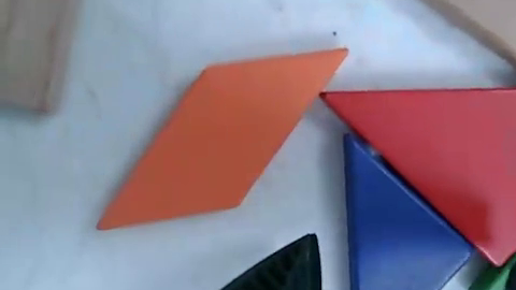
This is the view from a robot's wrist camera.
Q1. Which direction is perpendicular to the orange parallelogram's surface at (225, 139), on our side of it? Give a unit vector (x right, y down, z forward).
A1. x=-0.05, y=0.04, z=-1.00

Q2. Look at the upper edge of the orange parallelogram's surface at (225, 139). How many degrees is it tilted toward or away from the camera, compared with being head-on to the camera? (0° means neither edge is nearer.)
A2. 2 degrees toward

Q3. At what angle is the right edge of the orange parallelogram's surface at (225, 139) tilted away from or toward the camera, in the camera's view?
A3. 6 degrees toward

